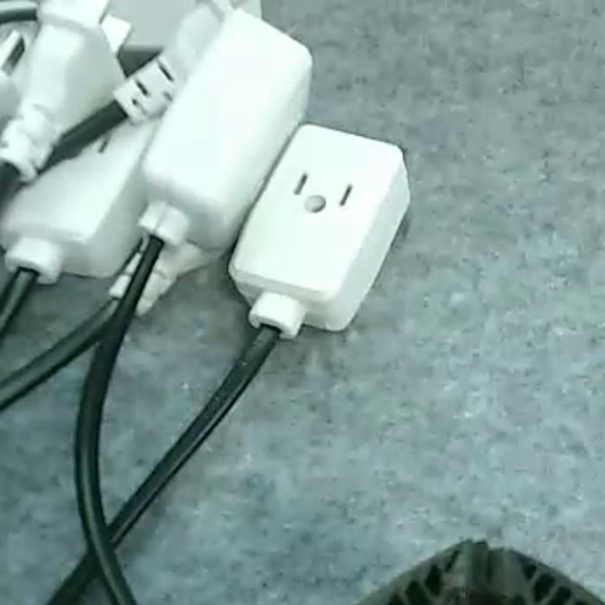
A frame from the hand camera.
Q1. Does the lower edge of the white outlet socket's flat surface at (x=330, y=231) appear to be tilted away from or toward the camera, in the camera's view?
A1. Toward.

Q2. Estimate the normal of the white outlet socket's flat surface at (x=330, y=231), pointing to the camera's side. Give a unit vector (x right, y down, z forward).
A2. [-0.11, -0.45, -0.89]

